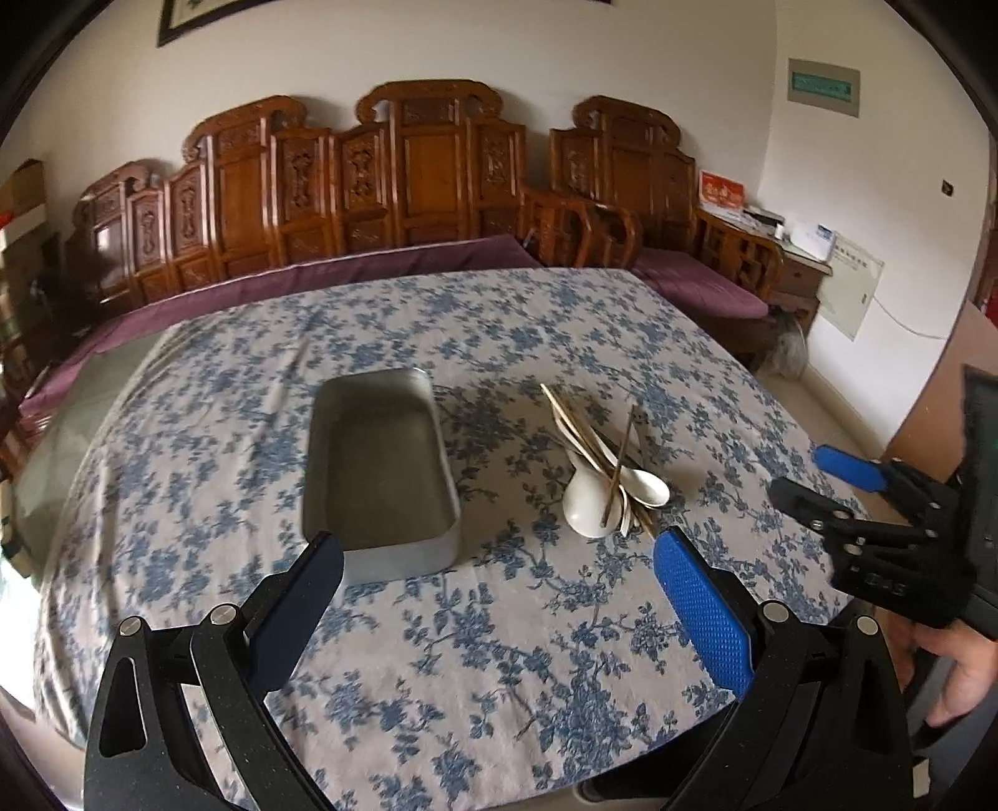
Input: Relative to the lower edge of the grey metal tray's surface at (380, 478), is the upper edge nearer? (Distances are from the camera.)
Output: No
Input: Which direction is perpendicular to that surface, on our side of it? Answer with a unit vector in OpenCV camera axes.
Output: x=0.07, y=-0.75, z=-0.66
